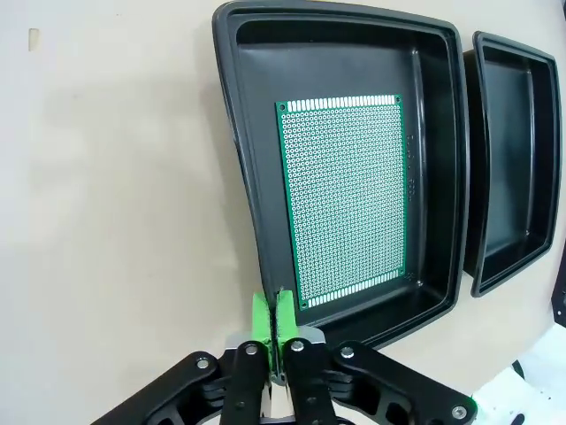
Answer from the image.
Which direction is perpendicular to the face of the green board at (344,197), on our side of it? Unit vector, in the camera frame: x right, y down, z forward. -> x=0.33, y=0.23, z=-0.92
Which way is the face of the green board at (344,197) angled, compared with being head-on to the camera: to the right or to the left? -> Right.
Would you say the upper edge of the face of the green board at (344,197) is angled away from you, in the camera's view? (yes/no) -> No.
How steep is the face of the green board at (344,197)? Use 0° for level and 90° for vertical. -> 0 deg.
